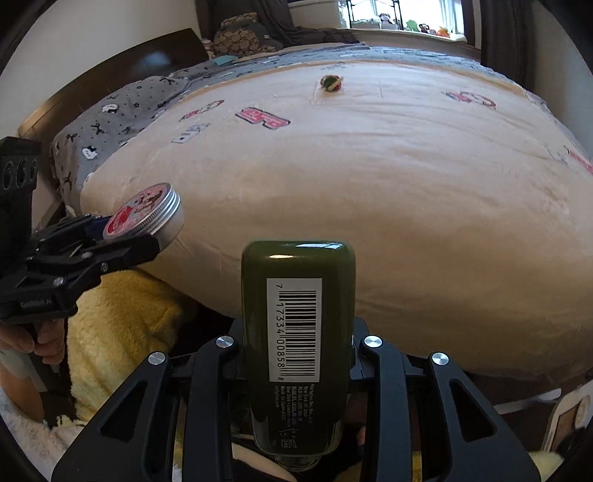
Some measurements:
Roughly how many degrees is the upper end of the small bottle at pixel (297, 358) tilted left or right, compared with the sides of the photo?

right by 1 deg

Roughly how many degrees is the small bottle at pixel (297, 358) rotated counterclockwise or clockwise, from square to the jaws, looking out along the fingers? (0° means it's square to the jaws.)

0 deg

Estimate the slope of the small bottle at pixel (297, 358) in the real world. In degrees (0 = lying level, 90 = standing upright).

34 deg

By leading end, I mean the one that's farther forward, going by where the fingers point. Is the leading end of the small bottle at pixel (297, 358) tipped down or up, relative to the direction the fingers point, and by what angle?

up by 74 deg

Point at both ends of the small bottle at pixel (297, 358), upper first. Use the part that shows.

(298, 241) and (295, 471)

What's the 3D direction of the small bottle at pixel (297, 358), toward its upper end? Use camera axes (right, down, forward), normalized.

(0.01, -1.00, 0.04)

